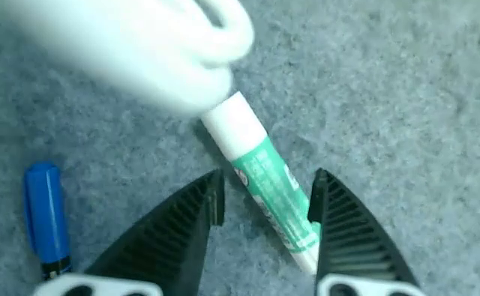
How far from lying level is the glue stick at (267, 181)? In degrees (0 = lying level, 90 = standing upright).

1 deg

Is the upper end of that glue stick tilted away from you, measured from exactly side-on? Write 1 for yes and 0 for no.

0

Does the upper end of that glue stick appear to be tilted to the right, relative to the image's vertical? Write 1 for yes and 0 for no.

0

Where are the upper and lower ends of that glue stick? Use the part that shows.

(218, 103) and (321, 269)

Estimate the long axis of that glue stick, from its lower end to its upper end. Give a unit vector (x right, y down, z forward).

x=-0.52, y=-0.83, z=-0.21

